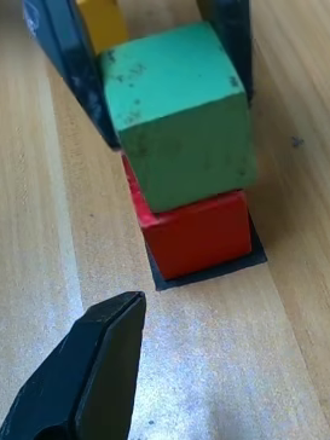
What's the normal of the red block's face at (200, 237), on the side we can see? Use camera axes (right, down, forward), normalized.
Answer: [0.23, 0.72, -0.65]
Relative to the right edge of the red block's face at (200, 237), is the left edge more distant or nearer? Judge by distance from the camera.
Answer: Nearer.
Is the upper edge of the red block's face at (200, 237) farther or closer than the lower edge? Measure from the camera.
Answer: Closer.
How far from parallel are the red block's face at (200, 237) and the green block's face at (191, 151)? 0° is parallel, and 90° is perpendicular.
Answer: 4 degrees.
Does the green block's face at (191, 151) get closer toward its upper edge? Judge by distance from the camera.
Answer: Yes.
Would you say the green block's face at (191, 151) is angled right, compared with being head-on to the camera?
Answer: Yes.
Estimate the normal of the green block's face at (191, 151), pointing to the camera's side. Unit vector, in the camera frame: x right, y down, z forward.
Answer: [0.17, 0.71, -0.68]
